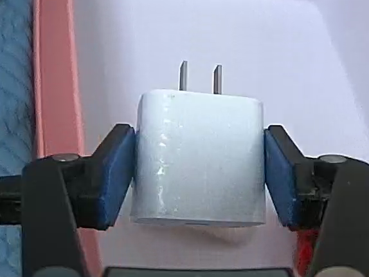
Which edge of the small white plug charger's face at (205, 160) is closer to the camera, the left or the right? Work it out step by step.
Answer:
Normal (right, down, forward): (0.15, -0.19, -0.97)
Result: left
